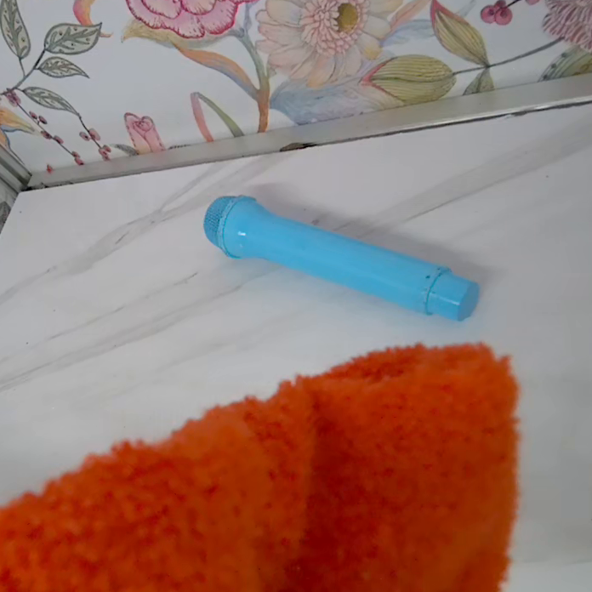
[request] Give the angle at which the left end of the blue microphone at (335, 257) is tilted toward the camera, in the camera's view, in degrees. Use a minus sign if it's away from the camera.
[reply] -32
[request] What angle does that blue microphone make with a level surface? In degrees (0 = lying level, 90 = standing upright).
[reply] 5 degrees
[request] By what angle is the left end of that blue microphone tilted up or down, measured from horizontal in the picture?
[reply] up by 19 degrees
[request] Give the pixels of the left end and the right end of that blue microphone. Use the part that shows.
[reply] (206, 213) and (476, 305)
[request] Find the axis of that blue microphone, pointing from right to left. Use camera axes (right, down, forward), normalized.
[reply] [-0.78, -0.32, 0.53]
